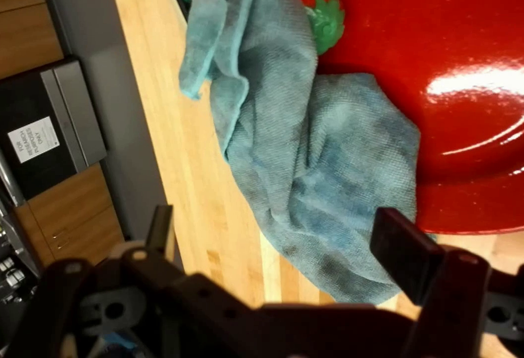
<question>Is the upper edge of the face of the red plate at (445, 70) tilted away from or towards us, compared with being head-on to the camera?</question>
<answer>towards us</answer>
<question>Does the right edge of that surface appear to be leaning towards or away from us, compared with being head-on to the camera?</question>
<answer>towards us</answer>
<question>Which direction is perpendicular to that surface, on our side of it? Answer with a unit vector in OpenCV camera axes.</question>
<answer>x=-0.58, y=0.46, z=-0.67</answer>
